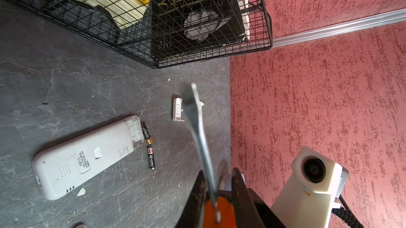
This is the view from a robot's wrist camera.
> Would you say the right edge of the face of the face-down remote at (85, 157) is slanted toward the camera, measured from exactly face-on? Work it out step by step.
Normal (right, down, forward): [0.86, -0.03, -0.51]
Result: No.
